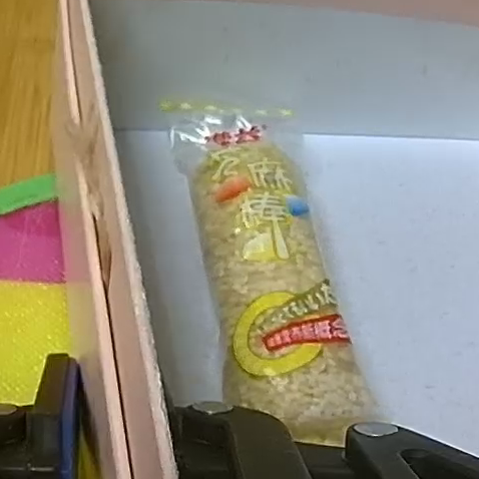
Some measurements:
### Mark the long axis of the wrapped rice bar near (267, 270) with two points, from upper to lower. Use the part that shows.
(206, 90) and (322, 452)

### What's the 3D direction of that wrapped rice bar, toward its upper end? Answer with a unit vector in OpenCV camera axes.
(-0.22, -0.71, 0.66)

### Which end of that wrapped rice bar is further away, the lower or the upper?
The upper end

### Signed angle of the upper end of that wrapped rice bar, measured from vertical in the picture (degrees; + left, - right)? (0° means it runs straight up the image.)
18

